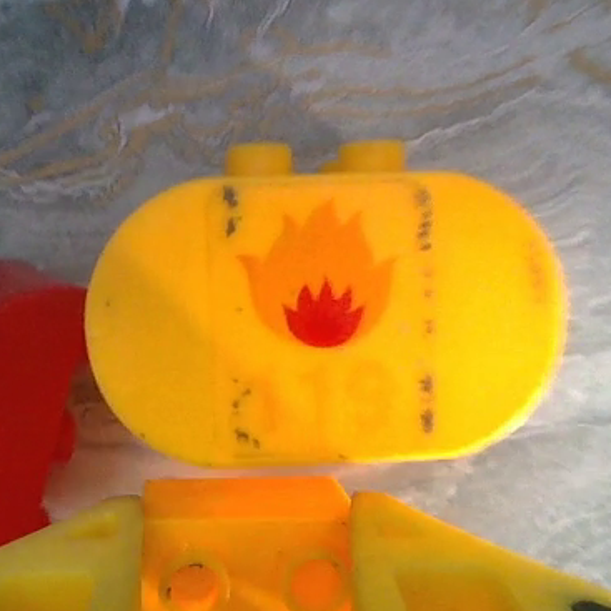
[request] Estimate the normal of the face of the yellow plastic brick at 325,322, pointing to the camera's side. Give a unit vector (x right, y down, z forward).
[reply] (0.14, 0.05, -0.99)
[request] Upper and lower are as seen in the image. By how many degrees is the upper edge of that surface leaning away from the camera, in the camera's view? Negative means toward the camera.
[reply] -4
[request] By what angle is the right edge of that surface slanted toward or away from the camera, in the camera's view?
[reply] 10 degrees away.
